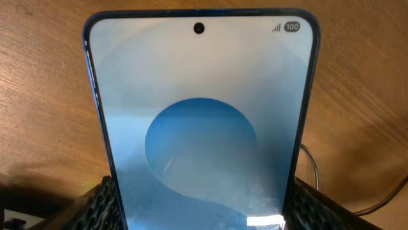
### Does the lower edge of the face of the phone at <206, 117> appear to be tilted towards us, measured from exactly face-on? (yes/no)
no

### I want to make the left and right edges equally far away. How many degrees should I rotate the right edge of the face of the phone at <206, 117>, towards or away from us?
0°

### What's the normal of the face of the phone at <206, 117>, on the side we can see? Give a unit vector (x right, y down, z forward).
[-0.01, 0.34, -0.94]

